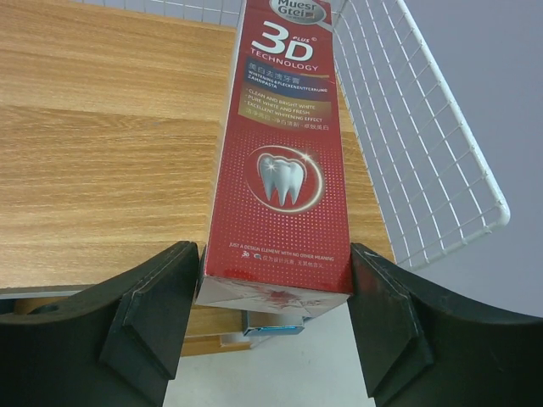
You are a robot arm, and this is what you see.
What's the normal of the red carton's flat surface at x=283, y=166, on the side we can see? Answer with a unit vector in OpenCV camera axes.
(0.21, -0.44, -0.88)
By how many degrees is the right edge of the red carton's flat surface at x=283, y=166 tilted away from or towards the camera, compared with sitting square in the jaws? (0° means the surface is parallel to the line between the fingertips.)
Away from the camera by 11°
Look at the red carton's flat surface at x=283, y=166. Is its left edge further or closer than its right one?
Closer
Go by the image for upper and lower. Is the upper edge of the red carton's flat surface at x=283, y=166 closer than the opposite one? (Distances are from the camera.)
No
